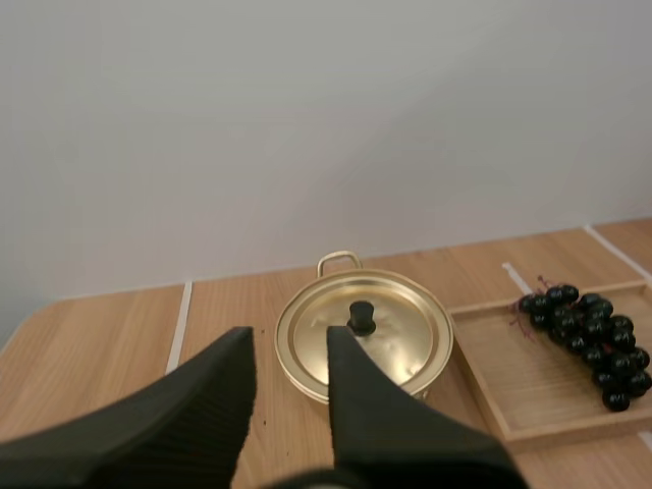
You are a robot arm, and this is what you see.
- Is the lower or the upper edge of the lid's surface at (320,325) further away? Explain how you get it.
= Normal (right, down, forward): [-0.09, -0.82, -0.57]
Result: upper
